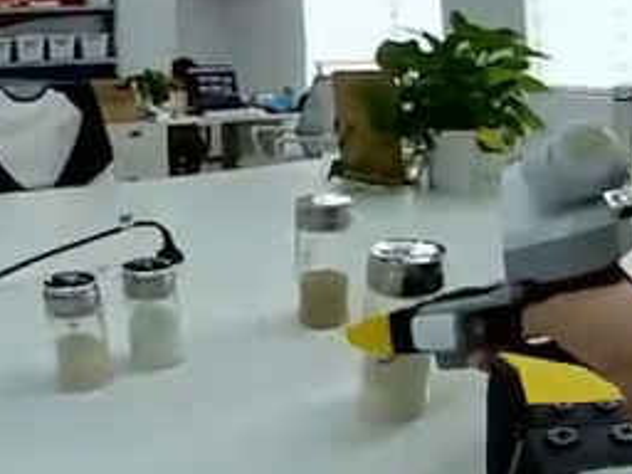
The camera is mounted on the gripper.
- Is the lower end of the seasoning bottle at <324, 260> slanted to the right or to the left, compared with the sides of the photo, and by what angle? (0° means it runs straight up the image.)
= right by 1 degree
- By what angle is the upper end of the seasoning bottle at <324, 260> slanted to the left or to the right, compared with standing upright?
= left by 2 degrees
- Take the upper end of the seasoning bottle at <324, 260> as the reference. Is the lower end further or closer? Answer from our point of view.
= further
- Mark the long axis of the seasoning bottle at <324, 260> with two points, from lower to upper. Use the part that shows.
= <324, 327> and <322, 193>
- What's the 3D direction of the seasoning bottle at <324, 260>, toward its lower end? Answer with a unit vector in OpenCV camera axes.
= [0.03, 0.96, 0.28]
